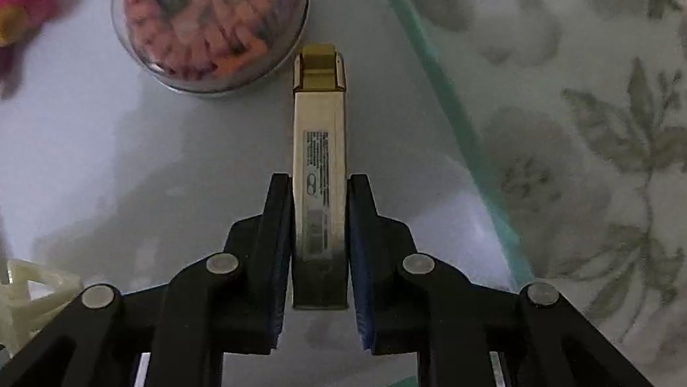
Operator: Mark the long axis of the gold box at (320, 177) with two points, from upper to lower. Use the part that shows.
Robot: (317, 44) and (321, 309)
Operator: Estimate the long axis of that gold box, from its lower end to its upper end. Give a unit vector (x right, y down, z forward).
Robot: (-0.03, -0.99, 0.11)
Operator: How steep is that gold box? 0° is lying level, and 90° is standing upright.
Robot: 8 degrees.
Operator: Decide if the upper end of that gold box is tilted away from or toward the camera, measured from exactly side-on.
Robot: Away.
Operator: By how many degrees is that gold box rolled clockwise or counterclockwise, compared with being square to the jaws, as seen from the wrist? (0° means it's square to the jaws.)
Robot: Counterclockwise by 1 degree.
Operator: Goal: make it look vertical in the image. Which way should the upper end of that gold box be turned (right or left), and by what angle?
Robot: Turn it right by 1 degree.
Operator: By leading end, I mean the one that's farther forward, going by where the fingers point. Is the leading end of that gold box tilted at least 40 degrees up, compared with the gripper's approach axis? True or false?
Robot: True.
